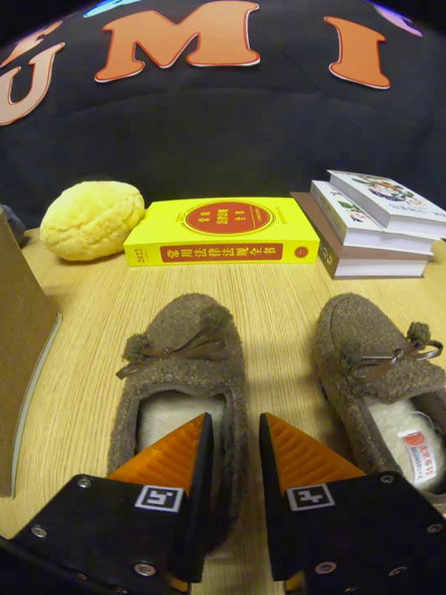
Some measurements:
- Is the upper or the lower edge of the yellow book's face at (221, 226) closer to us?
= Lower.
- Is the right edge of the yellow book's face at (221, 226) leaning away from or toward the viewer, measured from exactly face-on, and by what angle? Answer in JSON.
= {"direction": "toward", "degrees": 4}
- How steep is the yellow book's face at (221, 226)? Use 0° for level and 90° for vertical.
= 4 degrees.
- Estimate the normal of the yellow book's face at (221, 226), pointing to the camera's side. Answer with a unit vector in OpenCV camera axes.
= (-0.03, -0.71, -0.70)
